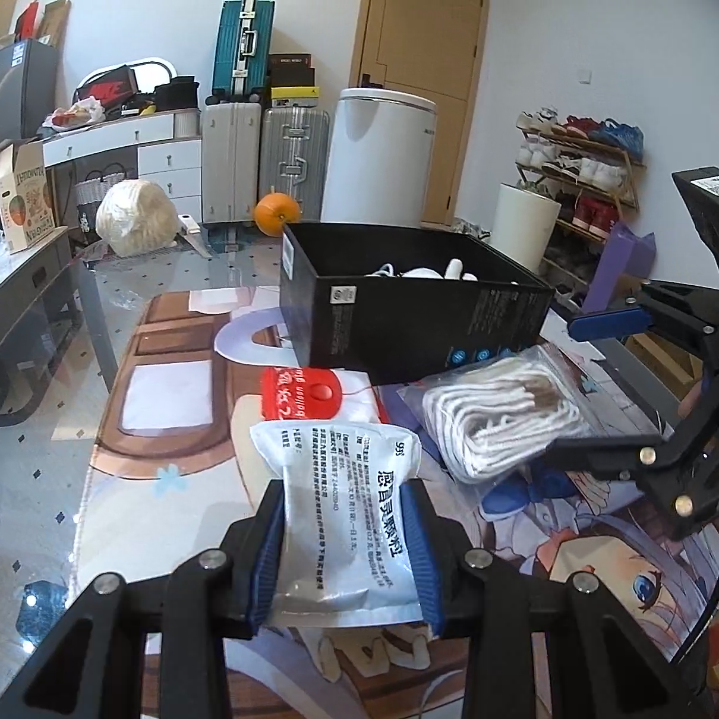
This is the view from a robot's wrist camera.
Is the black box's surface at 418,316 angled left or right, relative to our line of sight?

right

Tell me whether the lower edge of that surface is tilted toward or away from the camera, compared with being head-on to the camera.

away from the camera

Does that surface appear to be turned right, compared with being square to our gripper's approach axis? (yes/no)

yes

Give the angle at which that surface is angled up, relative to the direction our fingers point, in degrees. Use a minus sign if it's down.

-26

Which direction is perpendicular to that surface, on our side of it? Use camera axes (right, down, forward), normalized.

(0.32, 0.57, -0.76)

